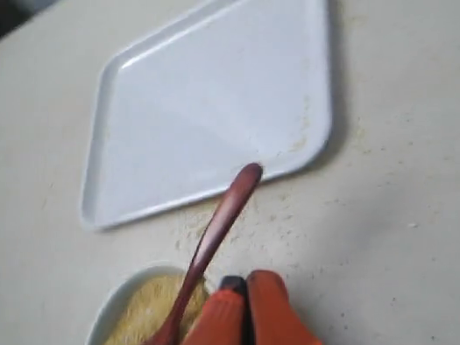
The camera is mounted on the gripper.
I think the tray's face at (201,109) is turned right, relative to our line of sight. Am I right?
Nope.
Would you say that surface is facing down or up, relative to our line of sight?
Up.
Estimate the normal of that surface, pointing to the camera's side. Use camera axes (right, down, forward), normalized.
(-0.58, -0.33, -0.75)
